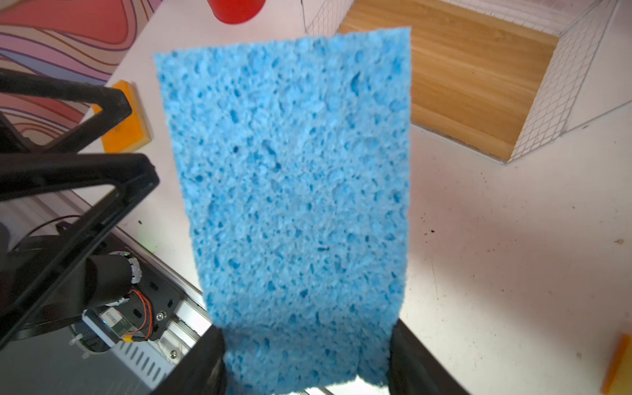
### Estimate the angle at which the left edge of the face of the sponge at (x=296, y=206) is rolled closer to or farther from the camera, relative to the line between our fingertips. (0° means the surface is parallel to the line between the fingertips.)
1 degree closer

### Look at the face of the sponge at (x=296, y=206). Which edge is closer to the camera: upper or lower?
upper

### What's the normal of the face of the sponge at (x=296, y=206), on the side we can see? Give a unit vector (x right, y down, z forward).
(0.09, 0.24, -0.97)

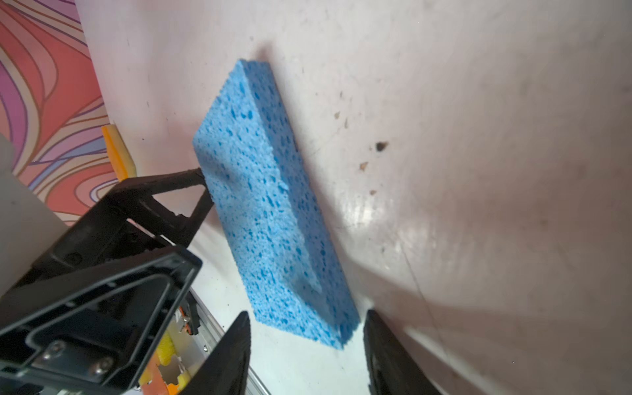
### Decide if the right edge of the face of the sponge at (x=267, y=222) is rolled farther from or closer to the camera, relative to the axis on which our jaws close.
closer

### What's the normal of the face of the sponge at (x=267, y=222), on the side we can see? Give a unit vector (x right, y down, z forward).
(-0.64, 0.28, -0.71)

